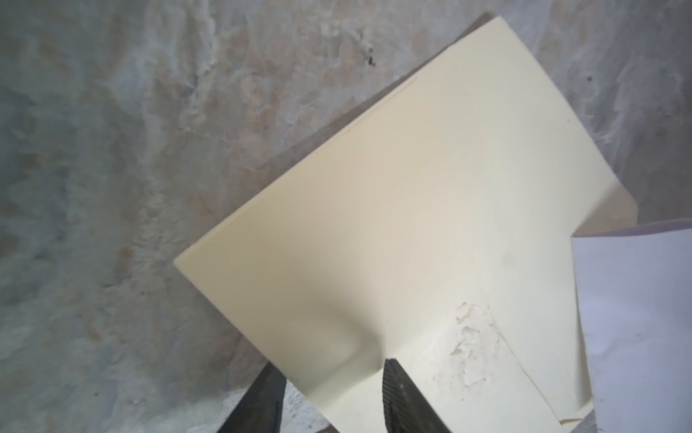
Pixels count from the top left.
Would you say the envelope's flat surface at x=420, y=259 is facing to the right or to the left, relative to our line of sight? right
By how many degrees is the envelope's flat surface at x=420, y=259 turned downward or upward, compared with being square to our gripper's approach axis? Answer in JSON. {"direction": "up", "degrees": 15}
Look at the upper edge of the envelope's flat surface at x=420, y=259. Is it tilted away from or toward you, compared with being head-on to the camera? toward
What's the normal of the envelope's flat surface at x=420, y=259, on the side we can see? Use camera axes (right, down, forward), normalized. (0.25, 0.15, -0.96)
